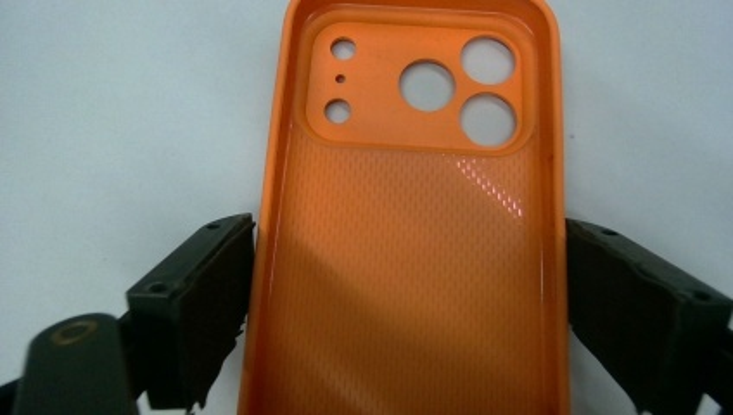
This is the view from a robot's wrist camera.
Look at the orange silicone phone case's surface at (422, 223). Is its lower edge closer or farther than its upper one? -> Closer
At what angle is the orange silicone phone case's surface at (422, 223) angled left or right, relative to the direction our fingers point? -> Left by 2°
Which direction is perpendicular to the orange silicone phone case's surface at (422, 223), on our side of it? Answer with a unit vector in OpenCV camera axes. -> x=-0.02, y=-0.18, z=-0.98
